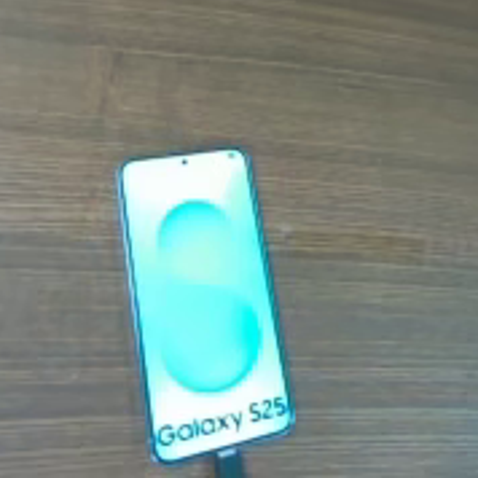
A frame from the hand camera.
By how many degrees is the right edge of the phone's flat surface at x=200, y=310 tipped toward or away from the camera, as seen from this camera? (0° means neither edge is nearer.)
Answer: away from the camera by 11°
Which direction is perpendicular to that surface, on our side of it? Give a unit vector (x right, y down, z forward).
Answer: x=0.23, y=-0.18, z=-0.96
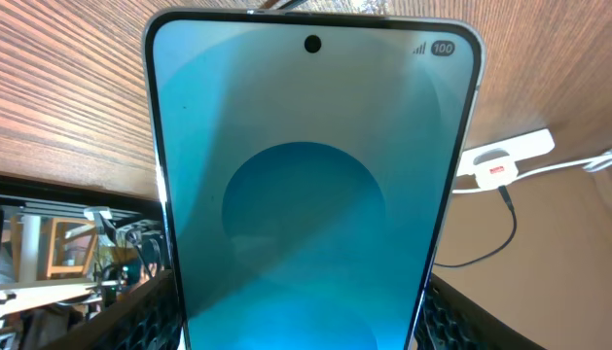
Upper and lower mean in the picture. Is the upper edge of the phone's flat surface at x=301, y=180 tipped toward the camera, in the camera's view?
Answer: yes
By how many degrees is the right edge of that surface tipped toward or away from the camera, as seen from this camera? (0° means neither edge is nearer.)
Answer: 0°
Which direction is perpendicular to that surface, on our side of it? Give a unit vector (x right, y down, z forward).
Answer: x=0.01, y=0.35, z=-0.94
